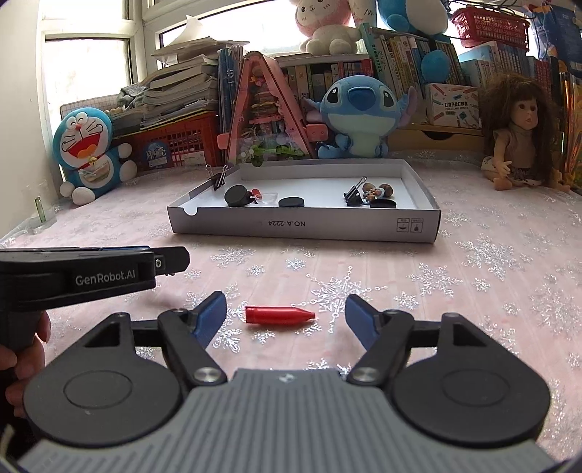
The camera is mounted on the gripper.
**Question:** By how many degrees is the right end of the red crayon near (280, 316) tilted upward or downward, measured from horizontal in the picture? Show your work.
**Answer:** Ends: right (315, 316); left (245, 314)
Result: 1 deg down.

